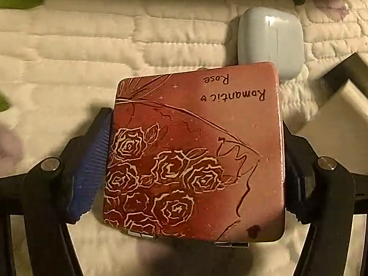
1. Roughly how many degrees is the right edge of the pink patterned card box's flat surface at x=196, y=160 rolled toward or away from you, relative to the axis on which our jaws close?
19° toward
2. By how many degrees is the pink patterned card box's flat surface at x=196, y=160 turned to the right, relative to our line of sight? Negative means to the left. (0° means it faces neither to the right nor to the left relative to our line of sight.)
-16
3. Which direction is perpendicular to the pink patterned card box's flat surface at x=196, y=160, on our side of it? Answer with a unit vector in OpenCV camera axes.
(-0.32, -0.21, -0.93)
